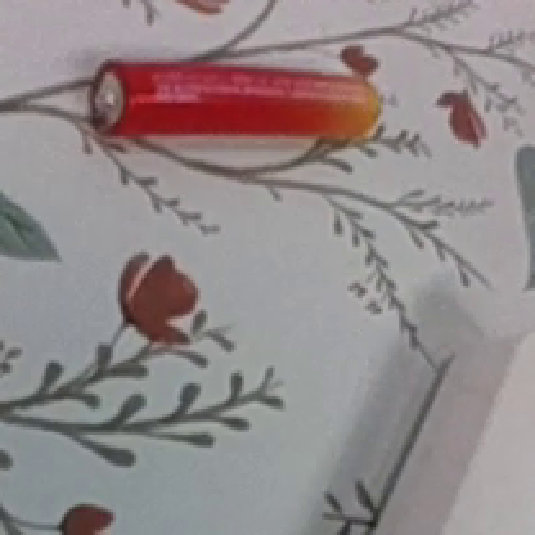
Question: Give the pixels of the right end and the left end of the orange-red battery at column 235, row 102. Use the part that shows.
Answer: column 379, row 113 and column 91, row 99

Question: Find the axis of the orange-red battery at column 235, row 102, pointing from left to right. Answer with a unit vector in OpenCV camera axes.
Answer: (0.77, -0.07, 0.63)

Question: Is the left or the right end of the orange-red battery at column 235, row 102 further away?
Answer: Right

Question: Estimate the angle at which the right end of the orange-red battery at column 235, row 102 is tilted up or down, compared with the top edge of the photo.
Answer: Down by 3 degrees

